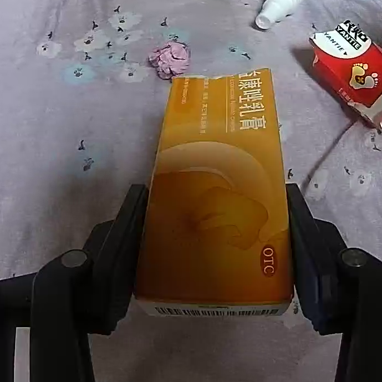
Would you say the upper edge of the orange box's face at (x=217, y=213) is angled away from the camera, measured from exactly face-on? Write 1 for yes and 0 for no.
1
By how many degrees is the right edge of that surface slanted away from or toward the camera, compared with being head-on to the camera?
toward the camera by 3 deg
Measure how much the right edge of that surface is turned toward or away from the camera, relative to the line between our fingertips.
toward the camera by 4 deg
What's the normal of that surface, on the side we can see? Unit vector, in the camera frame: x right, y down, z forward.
(-0.11, -0.51, -0.85)
